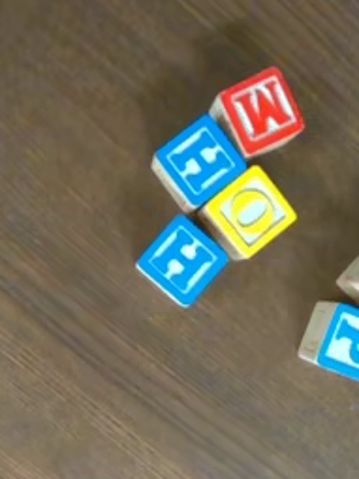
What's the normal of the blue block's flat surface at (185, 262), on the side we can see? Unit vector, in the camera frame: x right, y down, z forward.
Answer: (0.09, -0.06, -0.99)
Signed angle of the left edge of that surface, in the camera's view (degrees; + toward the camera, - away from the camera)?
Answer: 6
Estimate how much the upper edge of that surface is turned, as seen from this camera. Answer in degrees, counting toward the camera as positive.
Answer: -1
